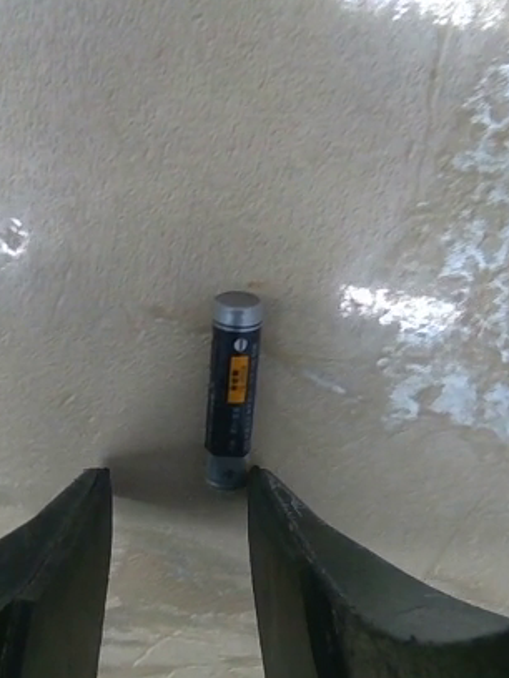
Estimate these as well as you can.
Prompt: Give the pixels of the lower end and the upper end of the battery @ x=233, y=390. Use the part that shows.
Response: x=226, y=489 and x=240, y=291

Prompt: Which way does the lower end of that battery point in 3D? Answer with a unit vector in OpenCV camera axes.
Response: [-0.07, 0.88, 0.47]

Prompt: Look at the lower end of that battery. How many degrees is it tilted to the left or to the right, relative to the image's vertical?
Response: 4° to the left.

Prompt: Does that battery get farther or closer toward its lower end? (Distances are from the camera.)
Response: Farther.

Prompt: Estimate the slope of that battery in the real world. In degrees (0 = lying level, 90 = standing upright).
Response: 5°.

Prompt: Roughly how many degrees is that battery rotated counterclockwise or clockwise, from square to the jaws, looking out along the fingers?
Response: 1° clockwise.

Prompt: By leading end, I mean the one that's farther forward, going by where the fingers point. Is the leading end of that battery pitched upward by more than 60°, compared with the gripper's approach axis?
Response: Yes.

